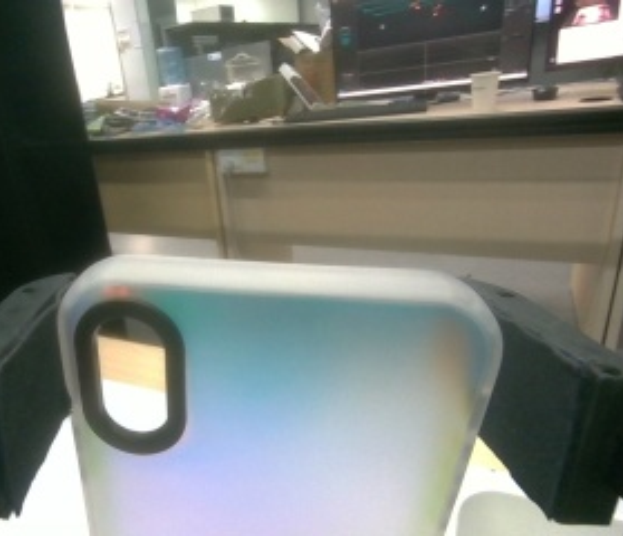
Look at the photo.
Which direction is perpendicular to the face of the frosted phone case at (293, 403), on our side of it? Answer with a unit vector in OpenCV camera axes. [0.10, 0.33, -0.94]
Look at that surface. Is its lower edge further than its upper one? yes
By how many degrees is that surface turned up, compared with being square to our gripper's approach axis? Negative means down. -2
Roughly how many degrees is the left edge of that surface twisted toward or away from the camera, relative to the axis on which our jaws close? away by 5°
